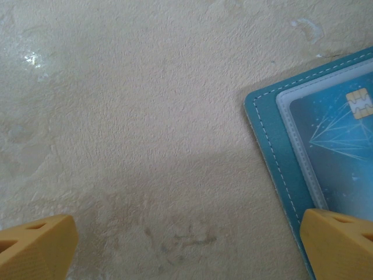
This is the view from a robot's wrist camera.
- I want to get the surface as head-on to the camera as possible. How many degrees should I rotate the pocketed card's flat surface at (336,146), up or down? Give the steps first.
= Normal (right, down, forward): [-0.06, -0.06, -1.00]
Result: turn it down by 2 deg
